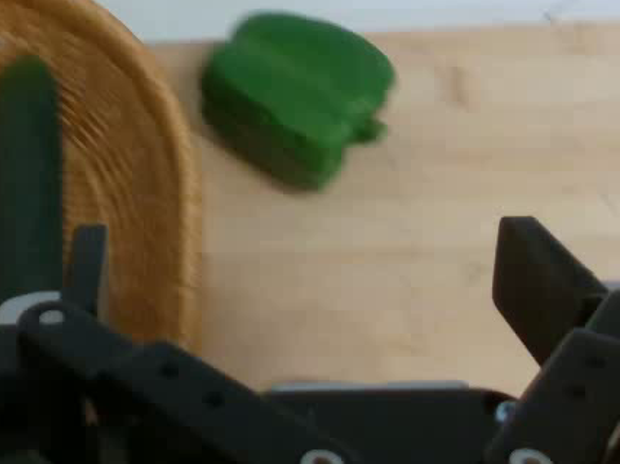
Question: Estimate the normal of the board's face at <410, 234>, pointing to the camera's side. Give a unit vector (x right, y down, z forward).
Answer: (0.09, -0.28, -0.95)

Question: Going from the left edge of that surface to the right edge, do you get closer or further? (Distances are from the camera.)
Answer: Further

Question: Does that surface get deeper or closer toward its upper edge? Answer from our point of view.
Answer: Deeper

